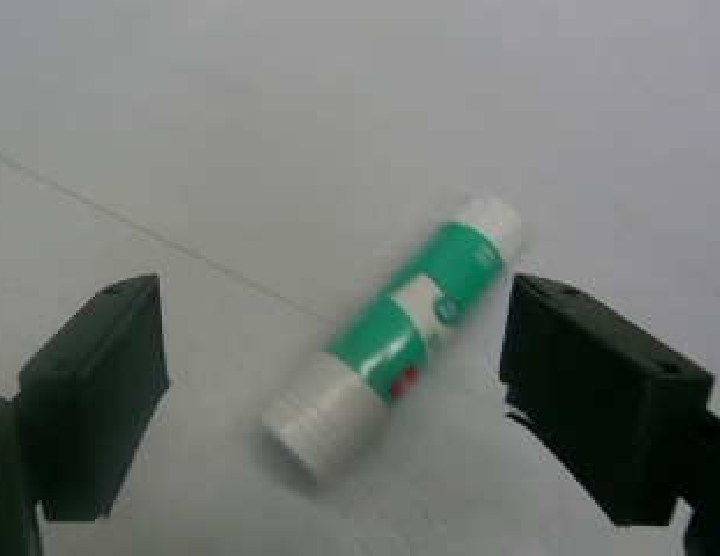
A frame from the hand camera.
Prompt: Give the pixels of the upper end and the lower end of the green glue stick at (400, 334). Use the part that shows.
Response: (511, 207) and (292, 457)

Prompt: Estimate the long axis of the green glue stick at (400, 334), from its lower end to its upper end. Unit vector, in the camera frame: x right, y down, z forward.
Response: [0.64, -0.68, 0.36]

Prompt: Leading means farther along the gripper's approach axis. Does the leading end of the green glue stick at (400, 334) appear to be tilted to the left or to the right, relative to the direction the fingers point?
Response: To the right.

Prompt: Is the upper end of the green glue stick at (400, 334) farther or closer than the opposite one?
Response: Farther.

